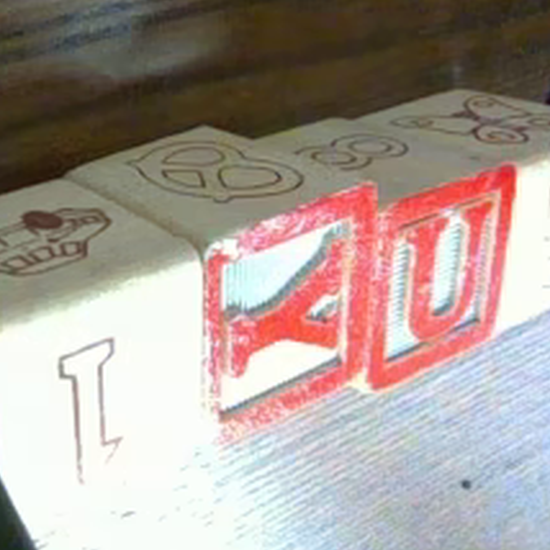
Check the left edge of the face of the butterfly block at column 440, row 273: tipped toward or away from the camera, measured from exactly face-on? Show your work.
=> Normal (right, down, forward): [0.71, 0.31, -0.63]
Result: toward the camera
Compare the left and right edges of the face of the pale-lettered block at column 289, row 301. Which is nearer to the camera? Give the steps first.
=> Normal (right, down, forward): [0.73, 0.29, -0.62]
Result: the left edge
